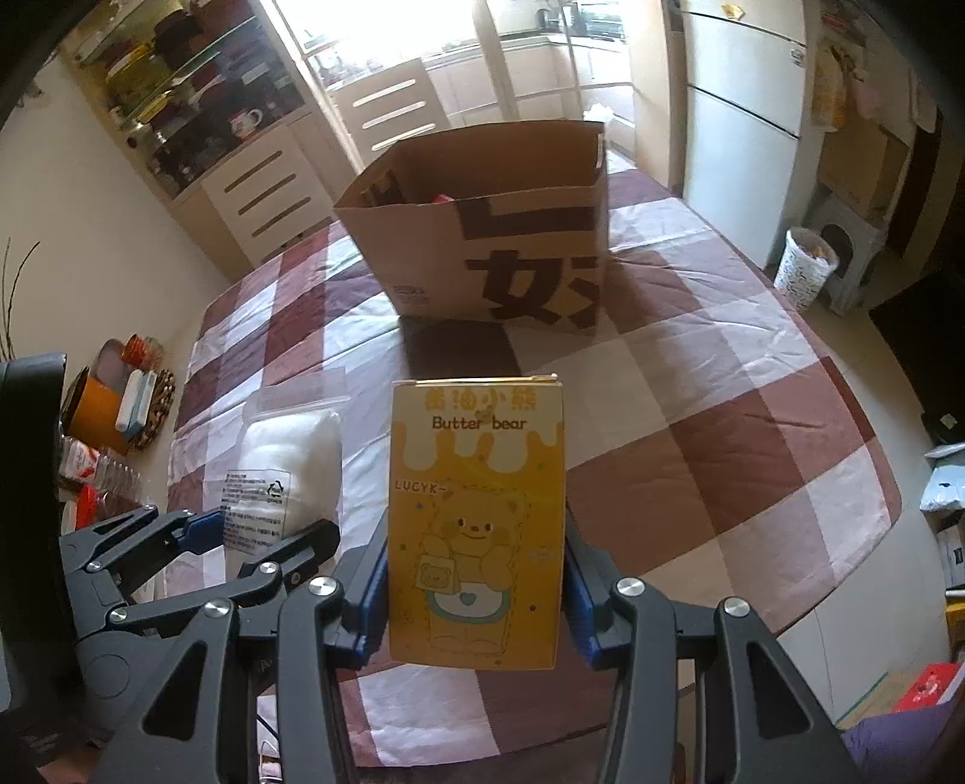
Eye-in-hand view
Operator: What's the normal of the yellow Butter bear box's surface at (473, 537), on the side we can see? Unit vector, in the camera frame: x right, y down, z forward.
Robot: x=-0.10, y=-0.20, z=-0.98
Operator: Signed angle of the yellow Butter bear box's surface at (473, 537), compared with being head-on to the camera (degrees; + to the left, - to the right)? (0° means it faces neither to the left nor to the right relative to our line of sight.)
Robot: 7
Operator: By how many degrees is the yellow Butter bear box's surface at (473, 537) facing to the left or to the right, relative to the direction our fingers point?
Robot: 8° to the left
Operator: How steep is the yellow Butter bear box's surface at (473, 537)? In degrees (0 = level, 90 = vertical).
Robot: 20°
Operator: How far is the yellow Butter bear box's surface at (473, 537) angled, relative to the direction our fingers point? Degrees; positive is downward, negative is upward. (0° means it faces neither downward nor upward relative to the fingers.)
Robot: -22
